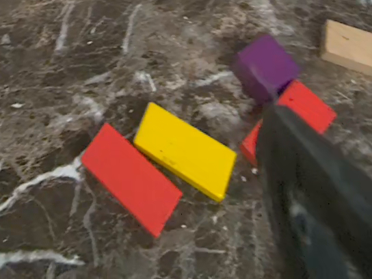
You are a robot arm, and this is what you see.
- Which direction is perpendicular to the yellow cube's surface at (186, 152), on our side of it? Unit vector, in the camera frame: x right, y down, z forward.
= x=0.12, y=-0.22, z=-0.97
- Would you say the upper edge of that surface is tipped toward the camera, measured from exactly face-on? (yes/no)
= no
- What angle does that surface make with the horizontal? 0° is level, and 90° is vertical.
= 0 degrees
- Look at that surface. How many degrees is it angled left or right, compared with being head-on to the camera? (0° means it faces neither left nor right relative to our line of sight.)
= right by 7 degrees
